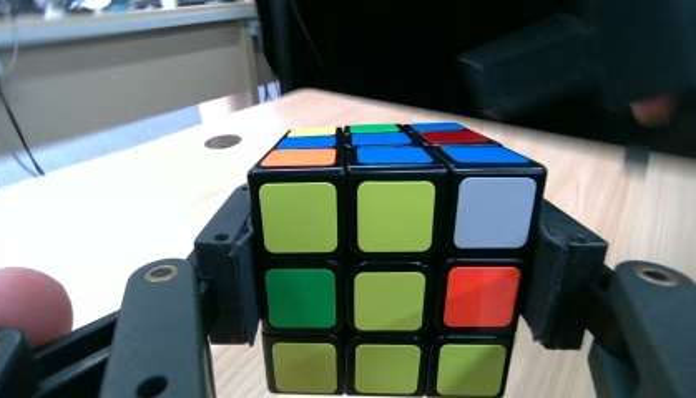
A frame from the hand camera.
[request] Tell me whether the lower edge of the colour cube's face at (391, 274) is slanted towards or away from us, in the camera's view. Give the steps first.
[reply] Normal (right, down, forward): [-0.02, 0.27, -0.96]
Result: Away
